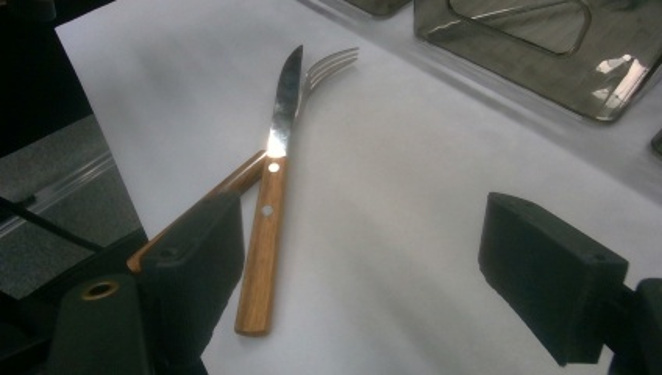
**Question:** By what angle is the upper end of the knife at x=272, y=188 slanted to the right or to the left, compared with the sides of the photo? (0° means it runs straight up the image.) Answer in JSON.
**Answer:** {"direction": "right", "degrees": 9}

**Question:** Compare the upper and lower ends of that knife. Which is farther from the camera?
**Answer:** The upper end

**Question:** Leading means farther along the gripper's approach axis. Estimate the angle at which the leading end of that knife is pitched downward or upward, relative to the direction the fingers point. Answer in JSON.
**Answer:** {"direction": "up", "degrees": 41}

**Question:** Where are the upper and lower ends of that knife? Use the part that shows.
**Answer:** x=294, y=44 and x=250, y=335

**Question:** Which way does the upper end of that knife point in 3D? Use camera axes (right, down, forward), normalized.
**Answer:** (0.04, -0.85, 0.53)

